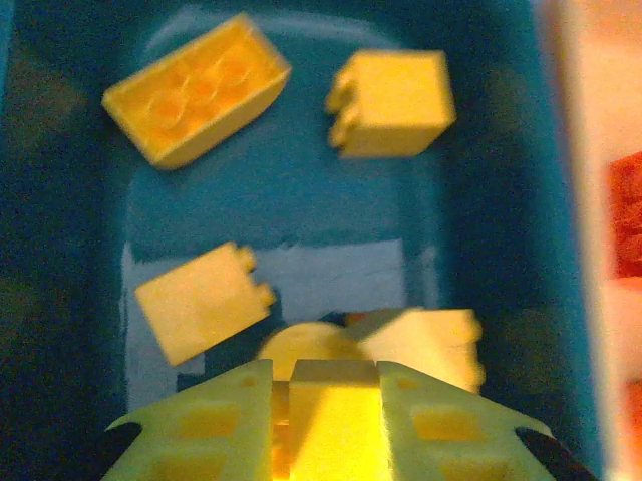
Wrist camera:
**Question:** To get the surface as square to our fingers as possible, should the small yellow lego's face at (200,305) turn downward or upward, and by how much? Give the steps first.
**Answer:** Normal (right, down, forward): (0.20, -0.19, -0.96)
Fingers: (0.02, -0.46, 0.89)
Result: Turn it down by 39 deg.

